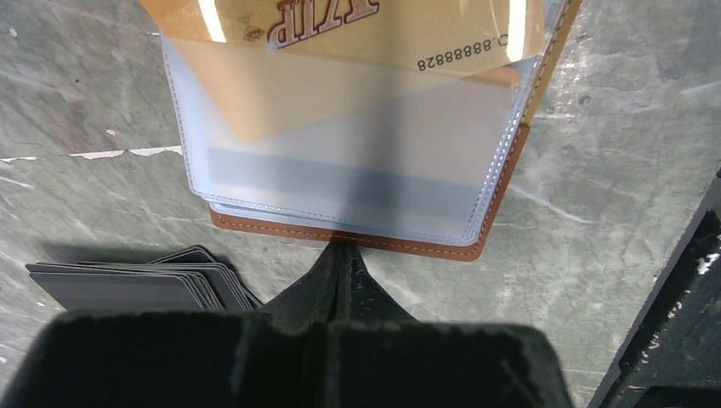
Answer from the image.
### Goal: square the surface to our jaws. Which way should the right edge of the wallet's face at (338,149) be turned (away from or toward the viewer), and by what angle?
Turn it away from the viewer by 7°

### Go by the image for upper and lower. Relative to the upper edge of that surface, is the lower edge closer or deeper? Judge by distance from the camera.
Deeper

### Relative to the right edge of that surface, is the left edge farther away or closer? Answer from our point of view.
Farther away

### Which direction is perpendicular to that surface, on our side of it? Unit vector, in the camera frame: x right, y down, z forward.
x=-0.12, y=0.60, z=-0.79

